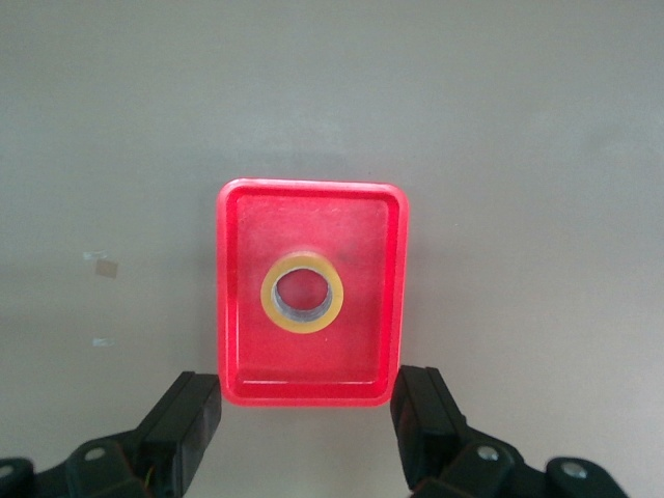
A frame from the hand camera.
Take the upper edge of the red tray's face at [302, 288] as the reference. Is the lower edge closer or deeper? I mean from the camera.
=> Deeper.
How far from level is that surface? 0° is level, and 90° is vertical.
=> 0°.
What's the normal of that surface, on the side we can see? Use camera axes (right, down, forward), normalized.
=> (0.05, 0.14, -0.99)
